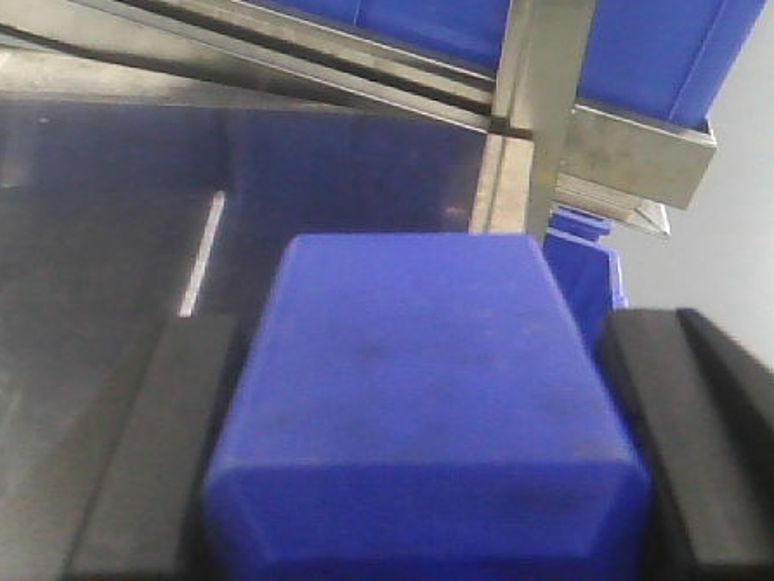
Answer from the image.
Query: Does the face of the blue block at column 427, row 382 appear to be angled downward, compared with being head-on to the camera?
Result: no
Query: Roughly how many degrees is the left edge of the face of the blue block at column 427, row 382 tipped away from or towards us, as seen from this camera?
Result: 0°
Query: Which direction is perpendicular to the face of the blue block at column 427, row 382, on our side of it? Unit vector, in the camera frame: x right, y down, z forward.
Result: (-0.02, -0.89, -0.46)
